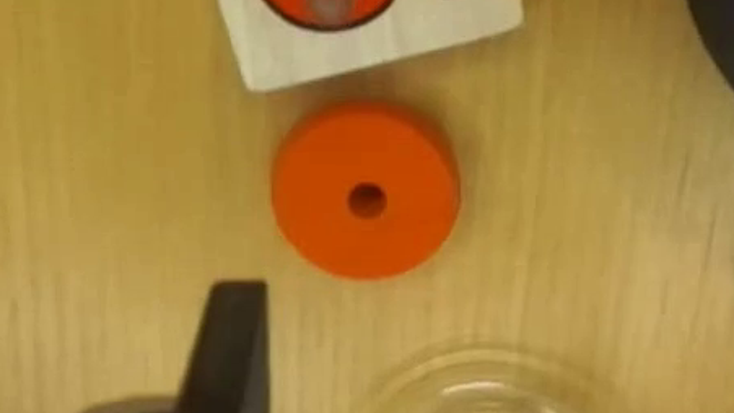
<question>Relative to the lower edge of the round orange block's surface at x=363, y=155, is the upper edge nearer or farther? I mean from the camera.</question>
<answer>nearer</answer>
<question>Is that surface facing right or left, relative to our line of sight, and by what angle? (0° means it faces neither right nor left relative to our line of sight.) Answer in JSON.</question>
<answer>{"direction": "left", "degrees": 4}</answer>
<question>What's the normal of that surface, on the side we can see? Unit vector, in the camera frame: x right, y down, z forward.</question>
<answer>x=-0.06, y=0.40, z=-0.92</answer>
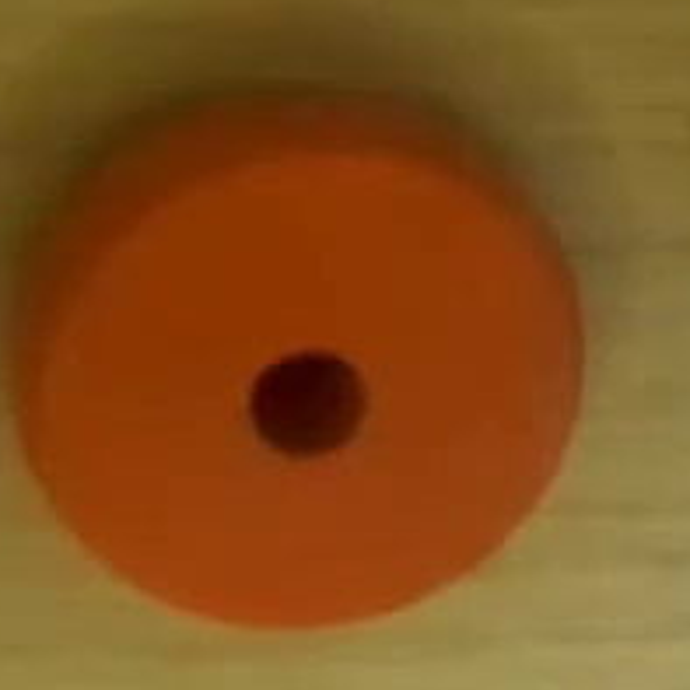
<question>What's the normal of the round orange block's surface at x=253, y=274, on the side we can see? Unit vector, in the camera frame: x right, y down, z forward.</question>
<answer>x=0.20, y=0.45, z=-0.87</answer>
